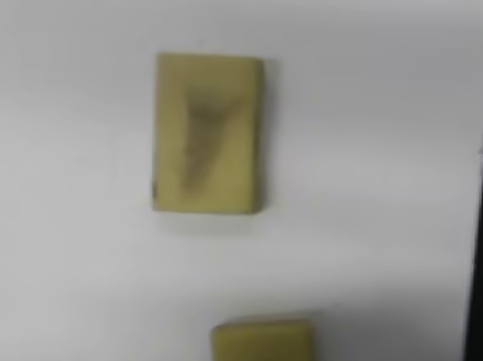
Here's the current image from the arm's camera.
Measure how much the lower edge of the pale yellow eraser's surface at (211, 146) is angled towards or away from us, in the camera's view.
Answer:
6 deg towards
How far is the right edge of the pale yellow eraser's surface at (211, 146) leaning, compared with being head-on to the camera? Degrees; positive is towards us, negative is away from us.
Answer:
12
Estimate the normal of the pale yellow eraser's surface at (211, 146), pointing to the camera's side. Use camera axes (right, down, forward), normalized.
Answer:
x=-0.16, y=-0.06, z=-0.99
